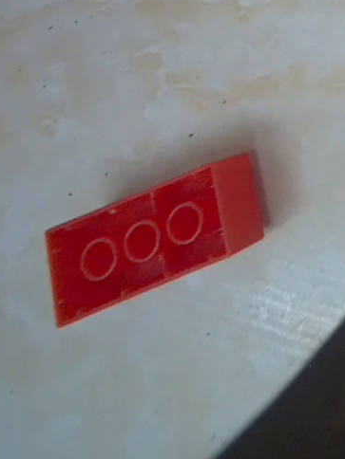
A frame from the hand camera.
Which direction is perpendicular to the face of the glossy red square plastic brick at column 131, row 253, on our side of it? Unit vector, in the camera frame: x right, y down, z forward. x=-0.60, y=0.17, z=-0.78
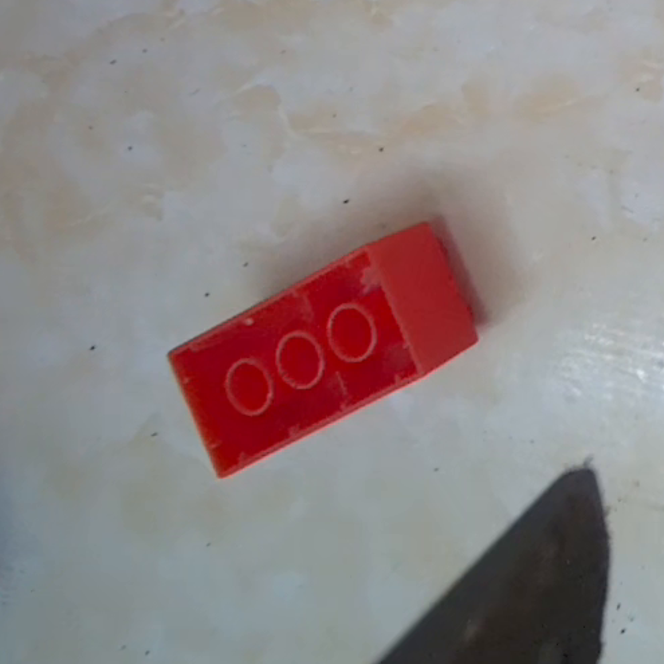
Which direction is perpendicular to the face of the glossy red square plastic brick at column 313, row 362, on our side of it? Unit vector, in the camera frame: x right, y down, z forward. x=-0.68, y=0.27, z=-0.69
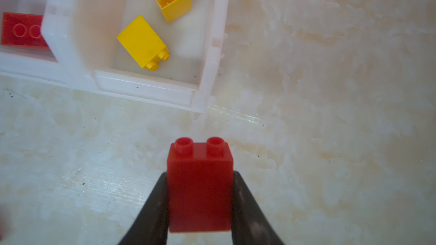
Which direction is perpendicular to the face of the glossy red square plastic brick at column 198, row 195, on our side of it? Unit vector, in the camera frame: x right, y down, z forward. x=0.13, y=0.34, z=-0.93
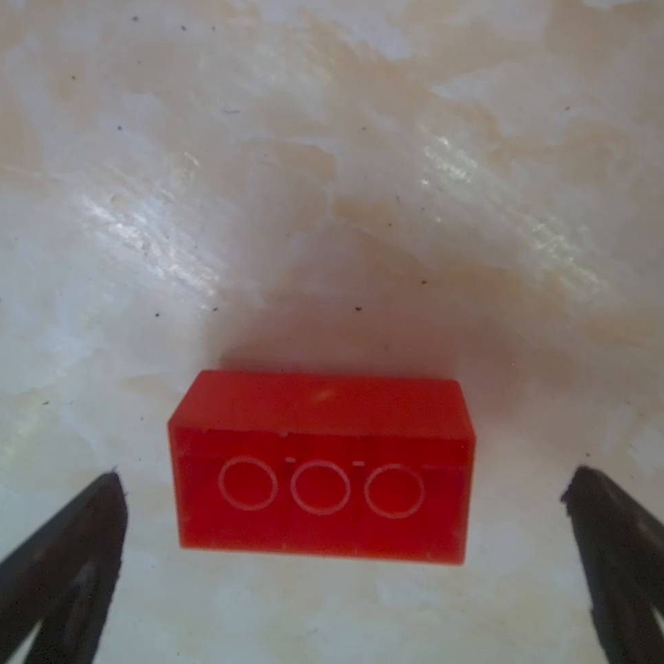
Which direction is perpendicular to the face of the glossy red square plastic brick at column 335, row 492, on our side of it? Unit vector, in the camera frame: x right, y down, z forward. x=-0.09, y=0.43, z=-0.90
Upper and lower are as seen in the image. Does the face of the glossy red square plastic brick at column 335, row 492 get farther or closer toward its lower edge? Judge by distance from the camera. Farther.
